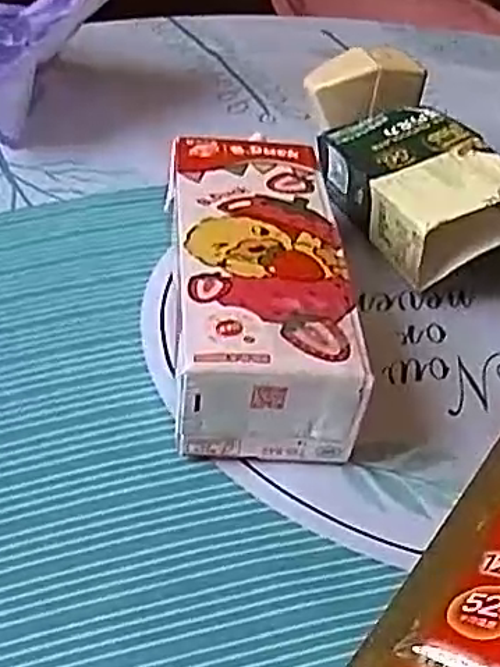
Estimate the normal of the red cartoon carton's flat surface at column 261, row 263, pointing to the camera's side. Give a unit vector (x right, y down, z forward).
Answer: [0.09, -0.76, -0.65]
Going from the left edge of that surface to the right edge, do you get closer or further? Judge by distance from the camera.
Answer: further
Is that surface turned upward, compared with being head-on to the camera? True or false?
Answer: true
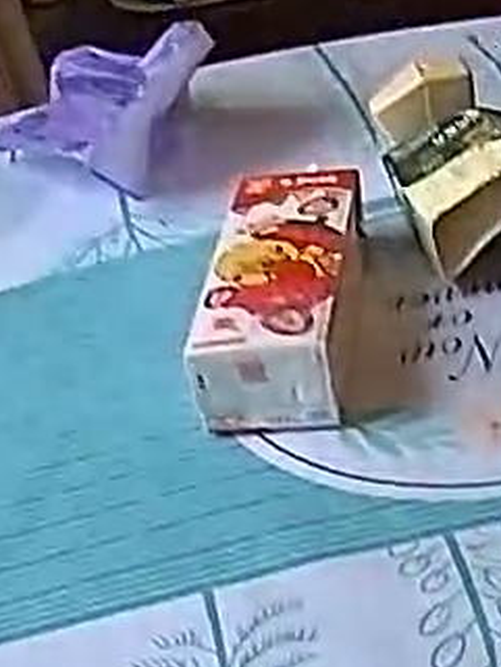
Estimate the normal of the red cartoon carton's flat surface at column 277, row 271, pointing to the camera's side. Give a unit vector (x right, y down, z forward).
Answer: [-0.17, -0.82, -0.54]
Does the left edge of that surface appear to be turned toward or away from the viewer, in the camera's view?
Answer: away
